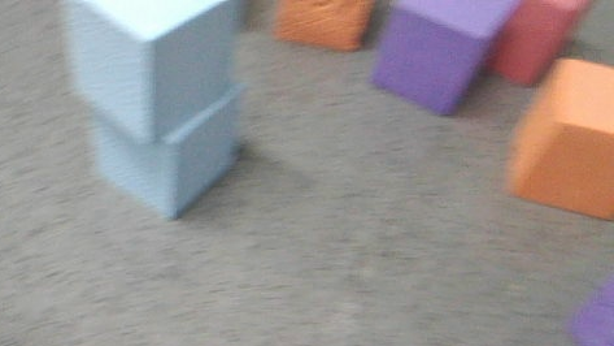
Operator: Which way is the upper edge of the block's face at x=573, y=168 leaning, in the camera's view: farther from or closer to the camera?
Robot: Closer
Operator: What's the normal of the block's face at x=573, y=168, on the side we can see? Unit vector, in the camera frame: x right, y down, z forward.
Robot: (-0.23, 0.67, -0.71)
